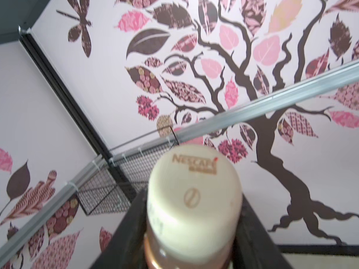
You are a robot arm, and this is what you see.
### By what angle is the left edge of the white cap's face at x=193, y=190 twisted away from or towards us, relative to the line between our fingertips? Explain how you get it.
Normal (right, down, forward): [0.03, -0.60, -0.80]
Line between the fingertips: [1.00, 0.00, -0.04]
Result: 4° towards us

